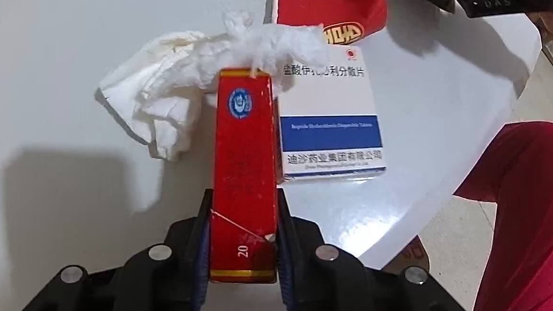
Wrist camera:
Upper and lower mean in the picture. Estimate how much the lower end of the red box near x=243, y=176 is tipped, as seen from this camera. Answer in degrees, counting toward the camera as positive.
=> 26
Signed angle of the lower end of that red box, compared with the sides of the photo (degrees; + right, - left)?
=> 0
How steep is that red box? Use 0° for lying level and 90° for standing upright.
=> 13 degrees
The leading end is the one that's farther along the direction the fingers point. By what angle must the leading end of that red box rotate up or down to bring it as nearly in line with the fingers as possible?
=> Turn it 42 degrees down
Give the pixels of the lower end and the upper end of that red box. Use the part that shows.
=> x=242, y=282 and x=243, y=68
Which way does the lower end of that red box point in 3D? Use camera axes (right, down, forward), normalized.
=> (0.05, 0.90, -0.44)
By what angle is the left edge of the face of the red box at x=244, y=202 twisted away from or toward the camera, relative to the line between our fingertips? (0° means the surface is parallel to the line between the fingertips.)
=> 2 degrees away
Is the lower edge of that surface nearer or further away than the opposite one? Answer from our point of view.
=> Nearer
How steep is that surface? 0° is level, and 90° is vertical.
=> 14 degrees
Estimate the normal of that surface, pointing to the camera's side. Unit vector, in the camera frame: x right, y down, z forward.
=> (0.07, -0.46, -0.89)
